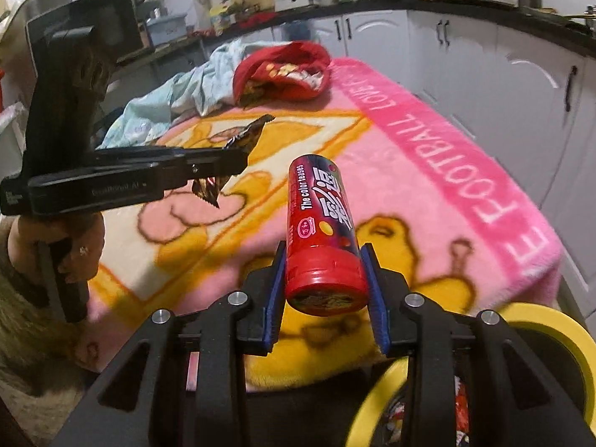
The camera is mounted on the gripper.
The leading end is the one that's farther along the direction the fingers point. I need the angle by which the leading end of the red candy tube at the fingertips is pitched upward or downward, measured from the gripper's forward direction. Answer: Up by 22 degrees.
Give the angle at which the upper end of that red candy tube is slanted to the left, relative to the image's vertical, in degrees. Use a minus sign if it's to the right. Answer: 4
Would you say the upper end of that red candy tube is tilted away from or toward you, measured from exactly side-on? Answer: Away.
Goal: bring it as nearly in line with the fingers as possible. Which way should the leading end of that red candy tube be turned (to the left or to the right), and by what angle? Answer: Turn it right by 4 degrees.
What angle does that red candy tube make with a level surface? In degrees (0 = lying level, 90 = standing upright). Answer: 3 degrees.
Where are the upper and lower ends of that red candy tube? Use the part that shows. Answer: (316, 154) and (327, 316)
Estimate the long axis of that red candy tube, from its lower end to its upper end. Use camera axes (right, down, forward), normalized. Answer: [0.02, -0.71, 0.70]
